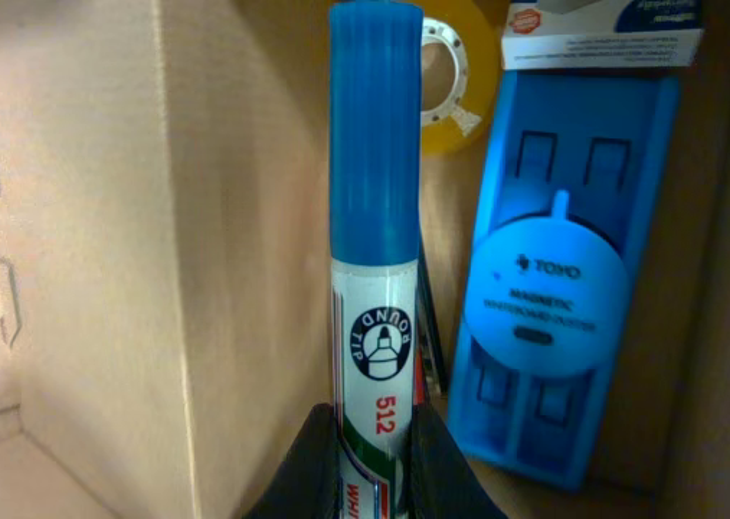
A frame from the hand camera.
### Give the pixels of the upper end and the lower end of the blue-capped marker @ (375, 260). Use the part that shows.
(379, 2) and (371, 518)

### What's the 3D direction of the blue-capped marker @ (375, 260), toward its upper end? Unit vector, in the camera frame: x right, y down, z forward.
[0.01, -0.98, -0.20]

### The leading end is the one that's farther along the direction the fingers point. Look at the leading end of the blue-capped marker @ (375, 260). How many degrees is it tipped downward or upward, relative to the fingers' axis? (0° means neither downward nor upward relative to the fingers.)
Up by 75°.

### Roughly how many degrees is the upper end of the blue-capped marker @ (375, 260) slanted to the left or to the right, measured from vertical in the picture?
Right by 1°.

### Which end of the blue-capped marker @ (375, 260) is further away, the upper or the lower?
Lower.

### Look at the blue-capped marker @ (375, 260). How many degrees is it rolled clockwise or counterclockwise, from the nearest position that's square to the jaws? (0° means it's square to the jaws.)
0°.

